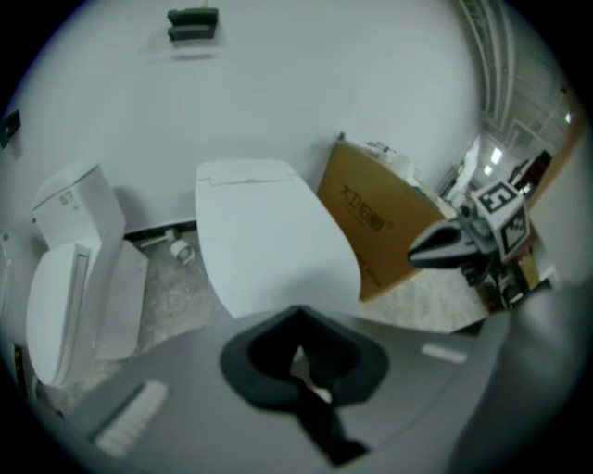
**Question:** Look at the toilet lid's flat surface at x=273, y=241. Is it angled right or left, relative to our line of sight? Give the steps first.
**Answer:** Normal (right, down, forward): (0.27, -0.61, -0.75)
Result: Right

